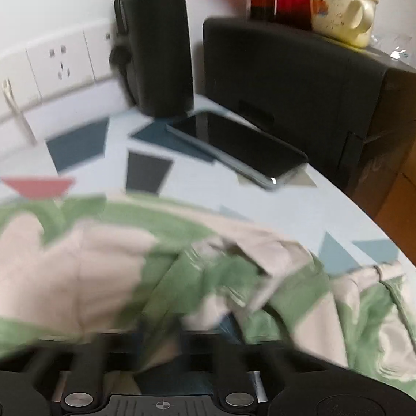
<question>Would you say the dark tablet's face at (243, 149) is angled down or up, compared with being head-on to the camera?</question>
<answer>up</answer>
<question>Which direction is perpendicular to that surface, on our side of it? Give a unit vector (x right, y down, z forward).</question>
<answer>(0.01, -0.71, -0.71)</answer>
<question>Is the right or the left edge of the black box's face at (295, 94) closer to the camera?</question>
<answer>right</answer>
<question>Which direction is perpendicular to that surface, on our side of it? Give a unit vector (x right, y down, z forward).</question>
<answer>(-0.81, 0.37, -0.45)</answer>
